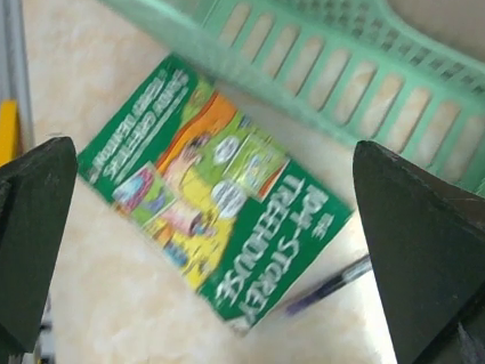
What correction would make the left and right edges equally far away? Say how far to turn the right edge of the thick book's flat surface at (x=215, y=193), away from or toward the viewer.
Turn it 7 degrees away from the viewer.
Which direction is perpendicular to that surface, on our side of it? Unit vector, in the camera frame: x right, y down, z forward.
(-0.07, 0.00, -1.00)
